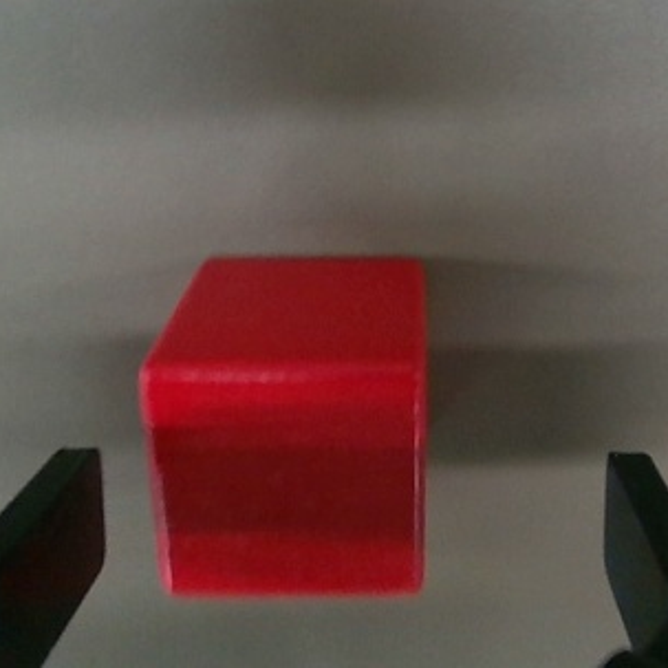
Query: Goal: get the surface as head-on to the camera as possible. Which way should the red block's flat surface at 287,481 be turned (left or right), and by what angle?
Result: turn it 7° right
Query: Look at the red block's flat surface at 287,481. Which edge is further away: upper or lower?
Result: the lower edge
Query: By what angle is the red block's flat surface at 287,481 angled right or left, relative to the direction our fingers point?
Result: 1° right
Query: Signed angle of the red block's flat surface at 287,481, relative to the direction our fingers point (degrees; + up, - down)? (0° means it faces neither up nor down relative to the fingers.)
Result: -10
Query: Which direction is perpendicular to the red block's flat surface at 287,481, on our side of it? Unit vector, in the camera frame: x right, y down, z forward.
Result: [-0.06, 0.46, -0.88]
